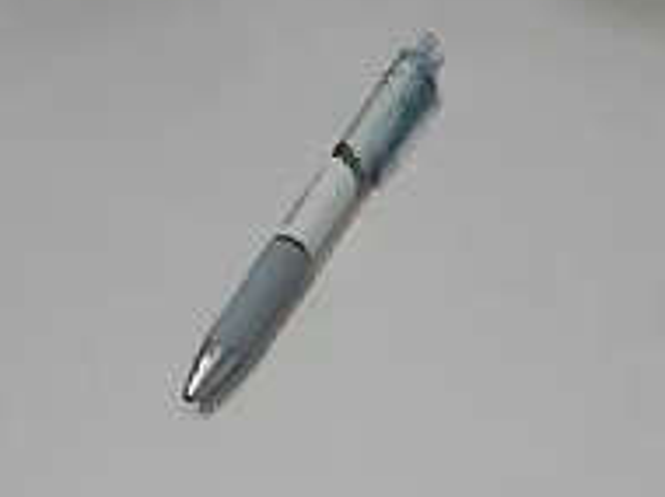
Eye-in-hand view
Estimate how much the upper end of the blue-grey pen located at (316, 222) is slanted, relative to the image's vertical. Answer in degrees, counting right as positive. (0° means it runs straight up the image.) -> 34
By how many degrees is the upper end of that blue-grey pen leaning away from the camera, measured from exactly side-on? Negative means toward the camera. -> 36
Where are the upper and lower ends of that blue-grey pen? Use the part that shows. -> (438, 41) and (191, 404)
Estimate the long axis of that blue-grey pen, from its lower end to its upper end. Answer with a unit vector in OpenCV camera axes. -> (0.45, -0.68, 0.58)
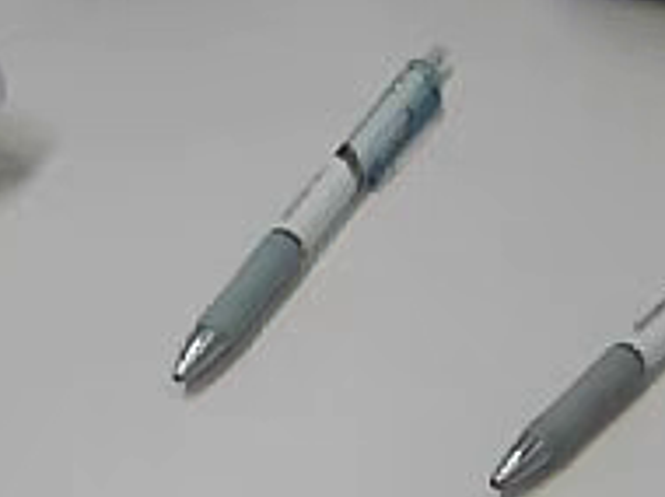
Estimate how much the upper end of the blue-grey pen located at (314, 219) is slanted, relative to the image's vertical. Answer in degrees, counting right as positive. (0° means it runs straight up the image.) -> 39
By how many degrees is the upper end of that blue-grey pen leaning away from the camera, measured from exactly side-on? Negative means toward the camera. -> 37
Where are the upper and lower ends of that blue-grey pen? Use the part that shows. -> (448, 55) and (180, 383)
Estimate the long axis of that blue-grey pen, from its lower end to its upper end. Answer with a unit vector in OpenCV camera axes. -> (0.50, -0.64, 0.58)
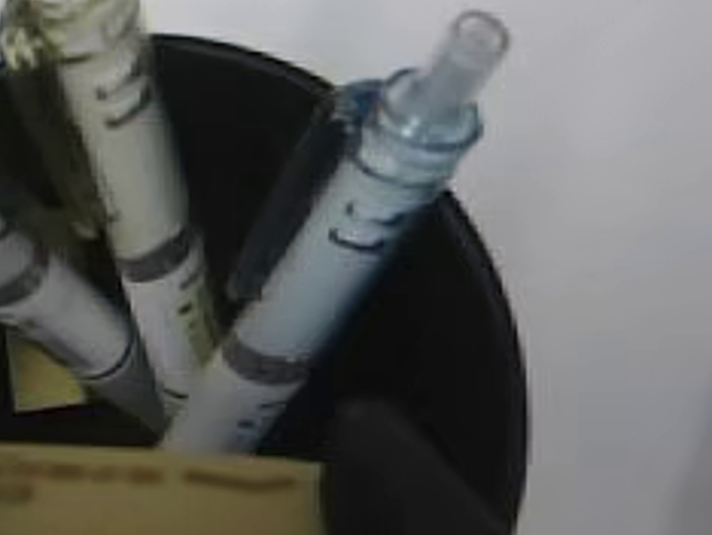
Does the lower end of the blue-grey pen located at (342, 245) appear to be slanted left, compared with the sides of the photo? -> yes
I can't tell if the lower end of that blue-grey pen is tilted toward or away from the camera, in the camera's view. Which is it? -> away from the camera
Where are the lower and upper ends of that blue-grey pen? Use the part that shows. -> (191, 465) and (498, 20)
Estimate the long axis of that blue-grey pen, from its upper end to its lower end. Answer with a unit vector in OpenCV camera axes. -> (-0.38, 0.54, 0.75)
